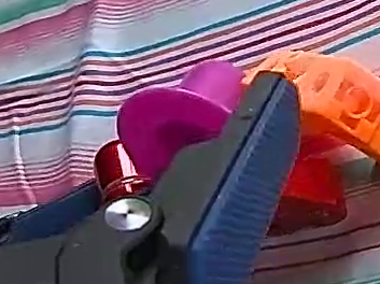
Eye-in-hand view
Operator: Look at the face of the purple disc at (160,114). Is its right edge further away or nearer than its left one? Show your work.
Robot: Normal (right, down, forward): (-0.32, 0.65, -0.69)
Result: Nearer
